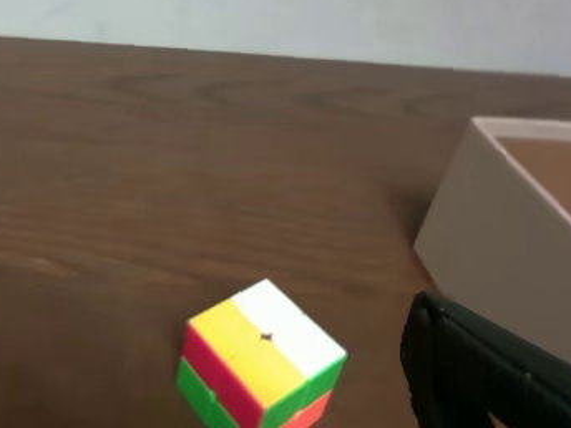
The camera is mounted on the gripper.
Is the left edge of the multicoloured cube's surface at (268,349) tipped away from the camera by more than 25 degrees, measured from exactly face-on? No
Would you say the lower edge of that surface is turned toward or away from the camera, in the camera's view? Toward the camera
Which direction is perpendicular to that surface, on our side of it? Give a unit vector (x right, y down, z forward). x=0.20, y=-0.76, z=-0.62
